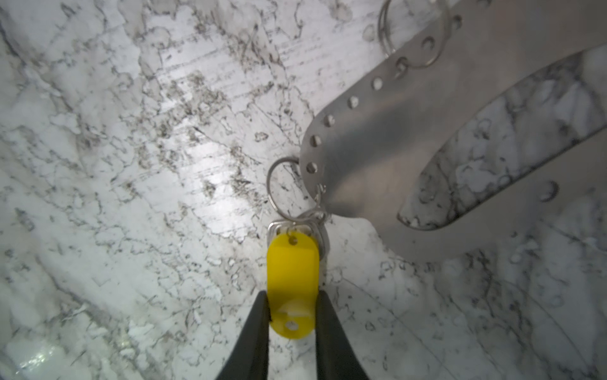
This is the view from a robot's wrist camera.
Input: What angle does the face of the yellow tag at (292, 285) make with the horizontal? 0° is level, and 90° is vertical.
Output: 6 degrees
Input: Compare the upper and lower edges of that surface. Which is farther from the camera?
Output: lower
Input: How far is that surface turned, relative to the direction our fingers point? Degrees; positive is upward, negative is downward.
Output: 19
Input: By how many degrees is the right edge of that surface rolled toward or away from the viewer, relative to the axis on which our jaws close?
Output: toward by 4 degrees
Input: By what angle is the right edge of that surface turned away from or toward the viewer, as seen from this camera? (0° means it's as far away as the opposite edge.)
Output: toward by 4 degrees
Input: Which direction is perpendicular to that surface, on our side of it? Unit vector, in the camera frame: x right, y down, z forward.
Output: x=-0.01, y=0.16, z=-0.99
